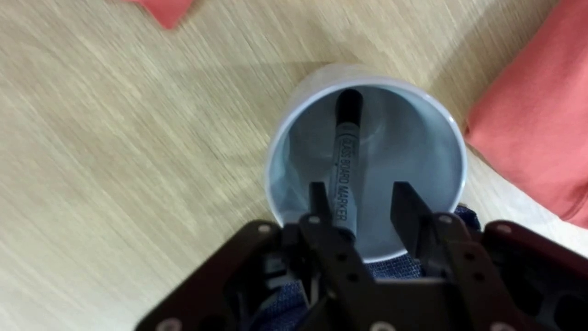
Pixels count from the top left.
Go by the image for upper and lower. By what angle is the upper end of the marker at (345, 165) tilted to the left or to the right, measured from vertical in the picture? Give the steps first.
Ends: upper (349, 89); lower (342, 241)
Result: Right by 3°.
